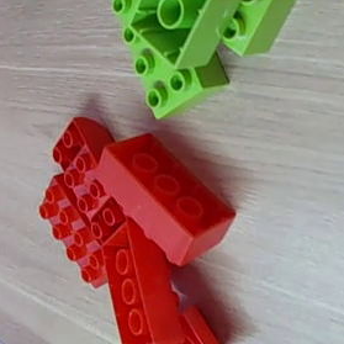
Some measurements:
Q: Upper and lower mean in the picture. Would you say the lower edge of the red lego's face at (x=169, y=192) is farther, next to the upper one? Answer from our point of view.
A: No.
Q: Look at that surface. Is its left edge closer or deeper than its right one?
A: Closer.
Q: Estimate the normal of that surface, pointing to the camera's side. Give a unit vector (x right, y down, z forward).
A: [0.34, -0.74, -0.58]
